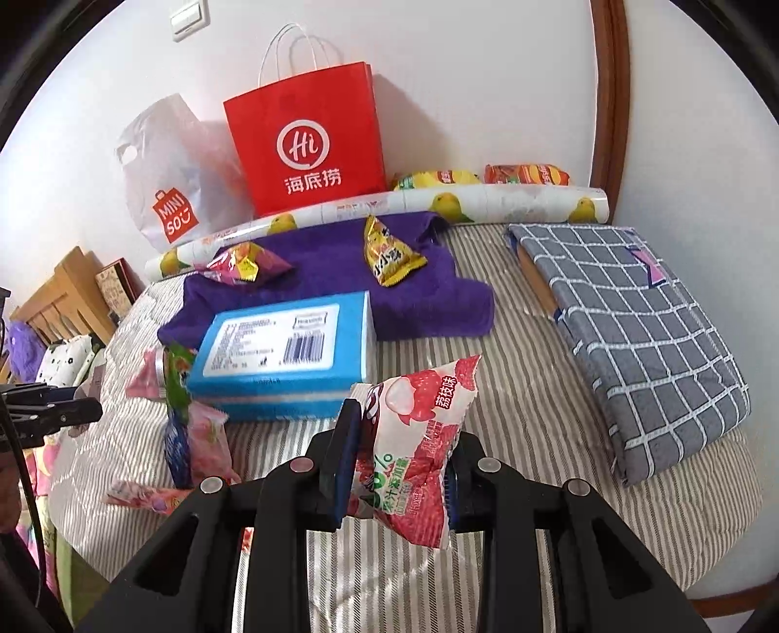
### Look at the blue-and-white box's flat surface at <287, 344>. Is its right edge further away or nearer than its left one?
nearer

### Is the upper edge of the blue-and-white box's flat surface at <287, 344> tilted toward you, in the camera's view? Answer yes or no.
no

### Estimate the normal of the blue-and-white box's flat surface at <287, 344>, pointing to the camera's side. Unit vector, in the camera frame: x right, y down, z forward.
x=-0.12, y=-0.70, z=-0.70

